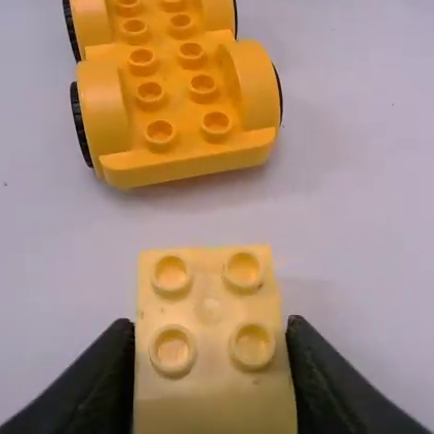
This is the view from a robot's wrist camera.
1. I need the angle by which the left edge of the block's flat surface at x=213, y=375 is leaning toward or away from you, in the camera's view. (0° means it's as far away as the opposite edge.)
Toward by 2°
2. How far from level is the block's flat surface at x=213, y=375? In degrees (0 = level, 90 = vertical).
4°
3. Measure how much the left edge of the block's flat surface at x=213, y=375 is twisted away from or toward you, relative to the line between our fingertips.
Toward by 2°
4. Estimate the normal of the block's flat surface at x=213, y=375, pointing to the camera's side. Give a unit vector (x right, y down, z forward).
(0.05, -0.43, -0.90)
